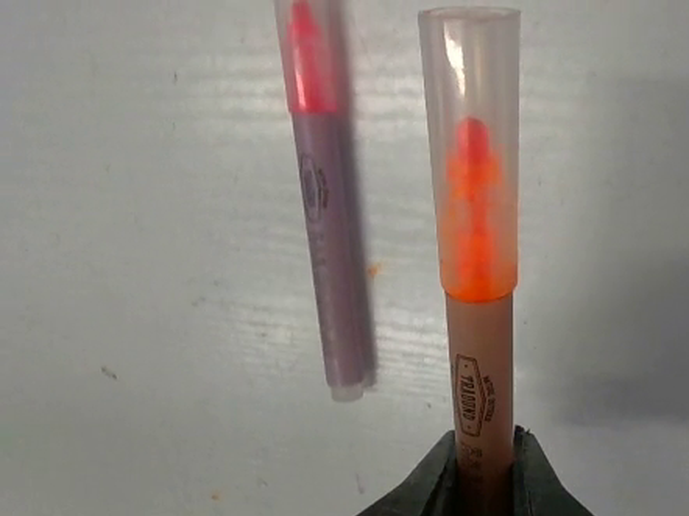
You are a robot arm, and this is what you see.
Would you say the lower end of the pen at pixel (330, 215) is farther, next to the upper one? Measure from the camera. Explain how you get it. Ends: lower (355, 399); upper (303, 0)
Axis, upper to lower (right, down, forward): x=0.10, y=0.97, z=0.22
Result: Yes.
